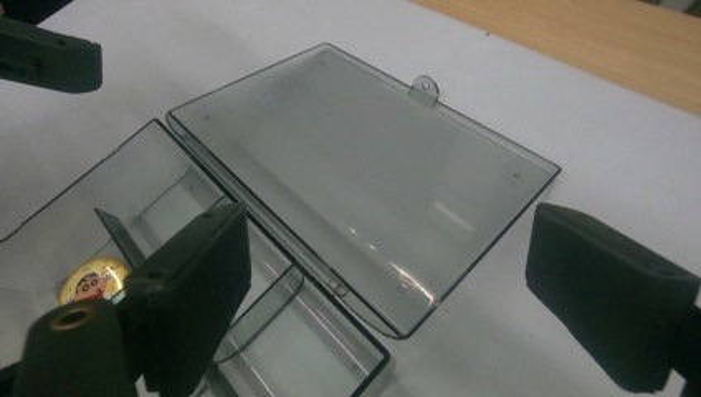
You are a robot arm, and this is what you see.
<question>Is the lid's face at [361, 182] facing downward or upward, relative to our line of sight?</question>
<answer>Up.</answer>
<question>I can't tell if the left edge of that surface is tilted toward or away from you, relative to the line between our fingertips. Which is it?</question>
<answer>Away.</answer>
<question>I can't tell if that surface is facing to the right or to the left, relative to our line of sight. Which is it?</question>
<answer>Left.</answer>
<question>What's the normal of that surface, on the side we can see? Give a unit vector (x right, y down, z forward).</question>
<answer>x=-0.19, y=-0.46, z=-0.87</answer>
